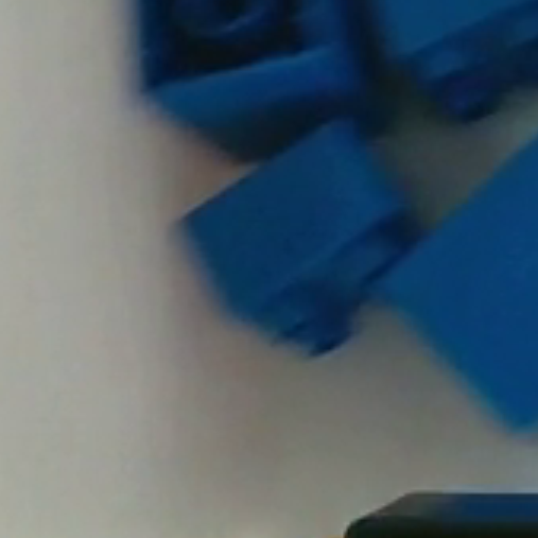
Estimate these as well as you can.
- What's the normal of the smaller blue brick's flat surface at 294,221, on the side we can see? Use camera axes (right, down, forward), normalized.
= x=-0.39, y=-0.16, z=-0.91
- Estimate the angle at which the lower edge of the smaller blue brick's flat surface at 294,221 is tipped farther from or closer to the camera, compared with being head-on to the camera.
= 12° closer
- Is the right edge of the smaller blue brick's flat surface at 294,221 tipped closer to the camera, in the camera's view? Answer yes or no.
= yes
